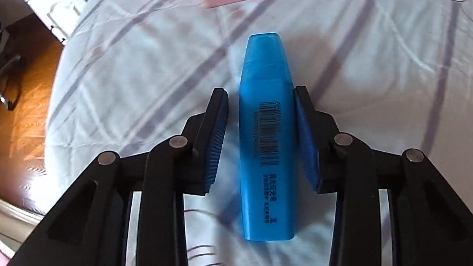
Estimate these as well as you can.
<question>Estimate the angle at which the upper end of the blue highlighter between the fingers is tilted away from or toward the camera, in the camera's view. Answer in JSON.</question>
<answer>{"direction": "away", "degrees": 4}</answer>
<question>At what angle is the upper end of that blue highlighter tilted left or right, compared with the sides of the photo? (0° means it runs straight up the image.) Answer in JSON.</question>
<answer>{"direction": "left", "degrees": 1}</answer>
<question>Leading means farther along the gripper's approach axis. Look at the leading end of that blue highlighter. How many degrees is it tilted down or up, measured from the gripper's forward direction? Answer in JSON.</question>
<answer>{"direction": "up", "degrees": 46}</answer>
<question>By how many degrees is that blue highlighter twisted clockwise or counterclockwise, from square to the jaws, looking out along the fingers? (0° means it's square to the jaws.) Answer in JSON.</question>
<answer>{"direction": "none", "degrees": 0}</answer>
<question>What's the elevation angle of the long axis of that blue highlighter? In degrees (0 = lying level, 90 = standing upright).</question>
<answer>10°</answer>
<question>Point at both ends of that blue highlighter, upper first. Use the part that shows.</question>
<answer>(265, 33) and (268, 240)</answer>
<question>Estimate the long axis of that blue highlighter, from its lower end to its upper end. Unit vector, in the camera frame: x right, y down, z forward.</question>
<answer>(0.02, -1.00, 0.08)</answer>
